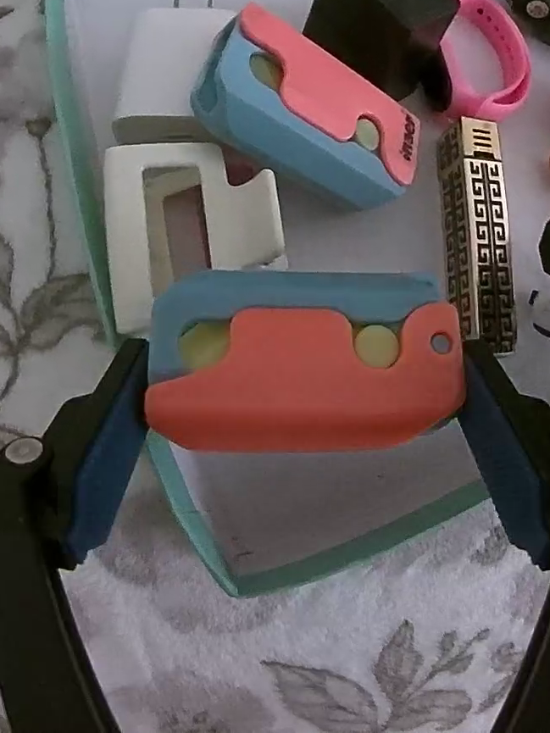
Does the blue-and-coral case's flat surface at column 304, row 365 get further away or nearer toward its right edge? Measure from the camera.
further away

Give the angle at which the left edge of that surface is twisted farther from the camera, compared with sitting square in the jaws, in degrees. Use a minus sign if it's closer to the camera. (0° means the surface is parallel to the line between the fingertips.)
-7

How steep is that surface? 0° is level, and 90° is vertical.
14 degrees

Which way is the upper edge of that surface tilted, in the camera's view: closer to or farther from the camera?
farther from the camera

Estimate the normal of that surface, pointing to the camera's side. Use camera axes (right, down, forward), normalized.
(0.08, -0.27, -0.96)

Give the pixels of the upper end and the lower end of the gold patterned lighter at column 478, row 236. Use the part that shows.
column 463, row 117 and column 487, row 354

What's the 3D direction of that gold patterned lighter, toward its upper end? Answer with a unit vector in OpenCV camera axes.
(0.01, -1.00, 0.05)

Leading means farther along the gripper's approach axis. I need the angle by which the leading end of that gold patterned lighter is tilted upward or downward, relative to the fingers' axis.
55 degrees upward

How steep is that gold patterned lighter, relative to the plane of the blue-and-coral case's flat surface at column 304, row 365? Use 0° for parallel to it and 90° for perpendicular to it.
13 degrees

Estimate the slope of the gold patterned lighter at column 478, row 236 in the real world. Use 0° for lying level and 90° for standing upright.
2 degrees

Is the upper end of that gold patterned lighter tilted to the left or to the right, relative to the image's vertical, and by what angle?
6 degrees to the left

